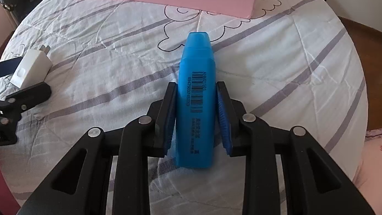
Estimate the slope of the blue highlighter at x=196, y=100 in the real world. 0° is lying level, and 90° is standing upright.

14°

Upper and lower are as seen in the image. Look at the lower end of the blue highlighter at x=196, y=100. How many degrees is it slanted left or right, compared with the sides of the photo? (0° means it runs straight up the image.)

2° left

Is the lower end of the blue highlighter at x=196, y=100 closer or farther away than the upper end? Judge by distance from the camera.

closer

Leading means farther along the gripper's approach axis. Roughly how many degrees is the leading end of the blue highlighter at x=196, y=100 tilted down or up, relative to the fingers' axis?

46° up

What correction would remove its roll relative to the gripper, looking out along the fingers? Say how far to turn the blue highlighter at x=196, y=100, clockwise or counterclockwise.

turn it 3° counterclockwise

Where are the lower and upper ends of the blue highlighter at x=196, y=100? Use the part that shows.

x=193, y=168 and x=198, y=32

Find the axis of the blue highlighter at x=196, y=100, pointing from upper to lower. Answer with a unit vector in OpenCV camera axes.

(-0.04, 0.99, -0.14)

